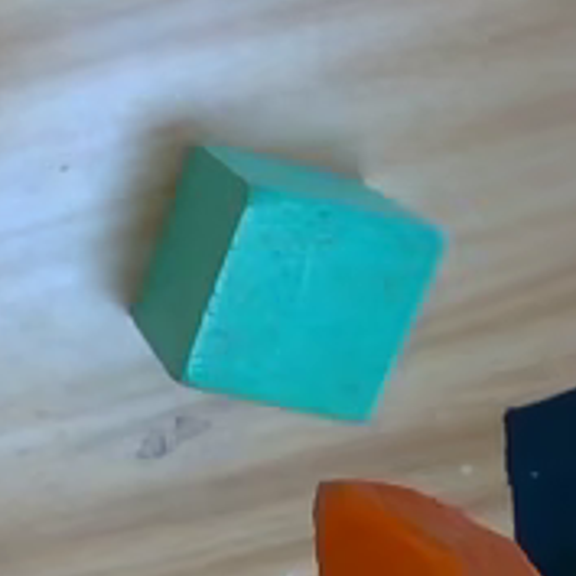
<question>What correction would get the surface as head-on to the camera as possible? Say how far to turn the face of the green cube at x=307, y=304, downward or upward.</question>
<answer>turn it up by 20°</answer>
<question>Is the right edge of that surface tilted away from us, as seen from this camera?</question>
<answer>yes</answer>
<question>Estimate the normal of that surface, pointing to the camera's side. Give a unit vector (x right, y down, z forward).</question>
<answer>x=0.32, y=0.30, z=-0.90</answer>
